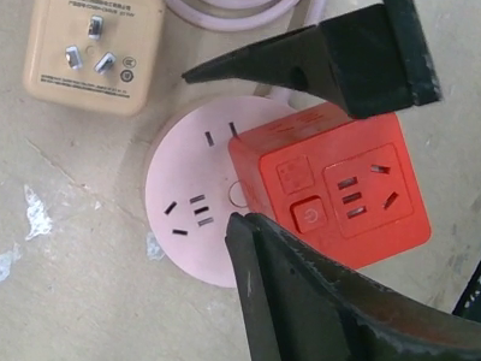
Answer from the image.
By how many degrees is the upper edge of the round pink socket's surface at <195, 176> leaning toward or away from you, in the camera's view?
12° toward.

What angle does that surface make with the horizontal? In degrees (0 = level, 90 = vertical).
1°.

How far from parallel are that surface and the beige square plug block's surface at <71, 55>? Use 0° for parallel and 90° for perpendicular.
3°.

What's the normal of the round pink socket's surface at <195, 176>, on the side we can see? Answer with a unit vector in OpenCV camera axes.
(0.21, 0.21, -0.95)

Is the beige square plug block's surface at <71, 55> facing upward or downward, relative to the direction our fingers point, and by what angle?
38° up.

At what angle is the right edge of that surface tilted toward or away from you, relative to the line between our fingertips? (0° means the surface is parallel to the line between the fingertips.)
1° away.

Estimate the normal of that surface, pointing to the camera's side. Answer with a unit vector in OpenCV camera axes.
(0.20, 0.25, -0.95)

